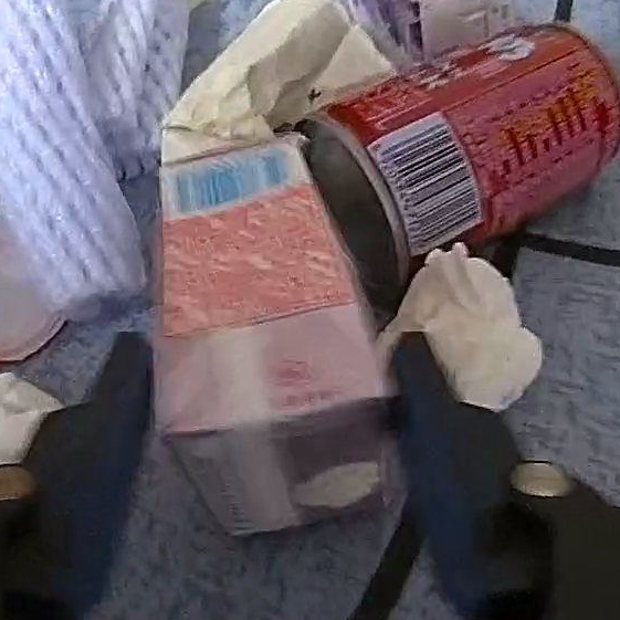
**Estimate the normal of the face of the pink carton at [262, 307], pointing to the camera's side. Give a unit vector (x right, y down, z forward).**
(-0.08, -0.64, -0.77)

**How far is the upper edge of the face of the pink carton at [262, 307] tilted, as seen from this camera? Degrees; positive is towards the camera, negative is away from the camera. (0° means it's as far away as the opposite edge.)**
-40

